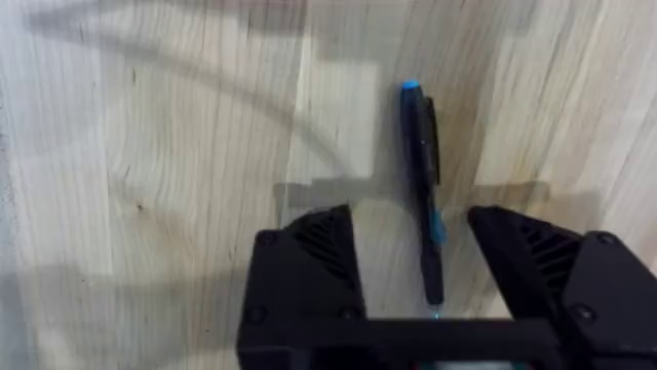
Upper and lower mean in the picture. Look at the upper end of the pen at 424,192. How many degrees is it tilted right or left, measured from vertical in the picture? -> Left by 5°
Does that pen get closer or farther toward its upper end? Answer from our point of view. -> Closer
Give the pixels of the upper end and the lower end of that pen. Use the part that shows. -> 414,79 and 435,306
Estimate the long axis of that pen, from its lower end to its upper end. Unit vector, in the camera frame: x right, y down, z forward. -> x=-0.18, y=-0.92, z=-0.35
